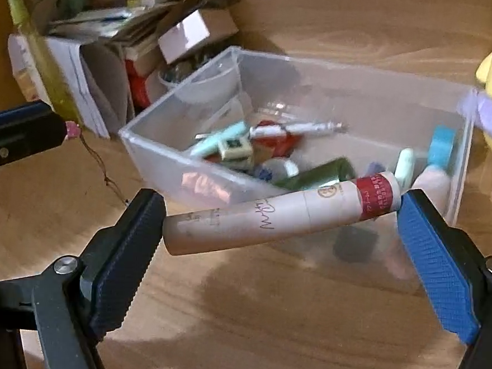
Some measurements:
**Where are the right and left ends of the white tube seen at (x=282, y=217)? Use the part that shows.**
(x=399, y=186) and (x=163, y=238)

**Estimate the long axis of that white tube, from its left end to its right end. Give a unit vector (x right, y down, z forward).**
(0.97, -0.21, -0.09)

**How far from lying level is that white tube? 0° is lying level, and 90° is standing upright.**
0 degrees.

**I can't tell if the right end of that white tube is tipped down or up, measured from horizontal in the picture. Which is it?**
Up.

